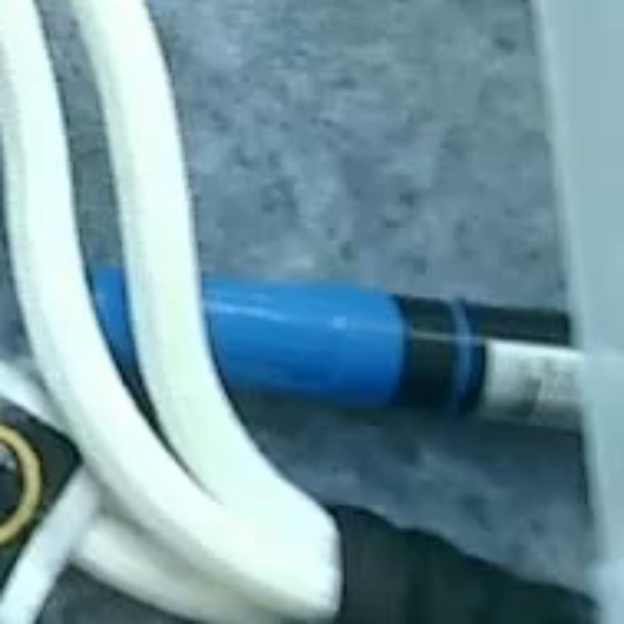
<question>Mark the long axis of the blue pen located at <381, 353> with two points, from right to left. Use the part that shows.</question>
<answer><582, 379> and <198, 329></answer>
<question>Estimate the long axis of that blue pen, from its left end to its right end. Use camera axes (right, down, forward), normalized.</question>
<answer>x=0.95, y=0.11, z=0.29</answer>
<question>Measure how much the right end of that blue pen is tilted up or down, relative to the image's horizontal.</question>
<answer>7° down</answer>
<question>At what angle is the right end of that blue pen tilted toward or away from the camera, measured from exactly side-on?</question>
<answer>19° away from the camera</answer>
